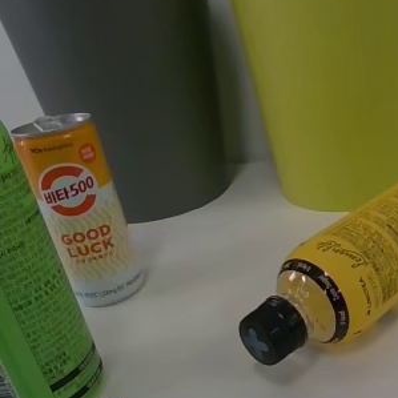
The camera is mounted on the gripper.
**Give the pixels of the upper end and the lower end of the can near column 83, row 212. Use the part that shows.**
column 51, row 115 and column 113, row 303

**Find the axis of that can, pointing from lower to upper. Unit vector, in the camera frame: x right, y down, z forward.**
[-0.19, -0.92, -0.33]

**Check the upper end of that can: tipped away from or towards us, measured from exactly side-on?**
towards us

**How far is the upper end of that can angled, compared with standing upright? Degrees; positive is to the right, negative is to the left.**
2

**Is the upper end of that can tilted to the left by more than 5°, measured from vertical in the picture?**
yep

